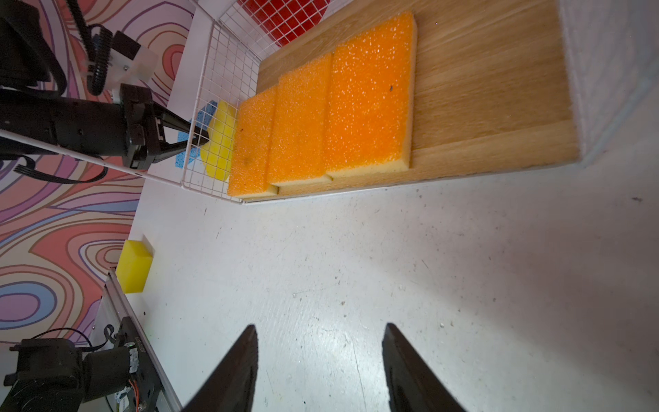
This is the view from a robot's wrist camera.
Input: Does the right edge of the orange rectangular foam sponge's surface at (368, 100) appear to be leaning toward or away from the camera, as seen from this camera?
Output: Toward the camera
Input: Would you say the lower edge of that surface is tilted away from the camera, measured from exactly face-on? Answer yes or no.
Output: No
